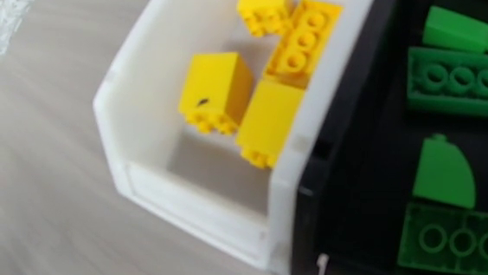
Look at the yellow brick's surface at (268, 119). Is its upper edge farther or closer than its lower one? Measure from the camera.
Farther.
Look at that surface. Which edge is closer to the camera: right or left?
The right edge.
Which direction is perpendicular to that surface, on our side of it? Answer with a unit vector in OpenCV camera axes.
x=-0.38, y=-0.29, z=-0.88
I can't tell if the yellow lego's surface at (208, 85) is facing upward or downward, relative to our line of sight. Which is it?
Upward.
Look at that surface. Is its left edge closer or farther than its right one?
Farther.
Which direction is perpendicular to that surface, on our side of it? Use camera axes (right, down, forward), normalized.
x=-0.34, y=-0.30, z=-0.89
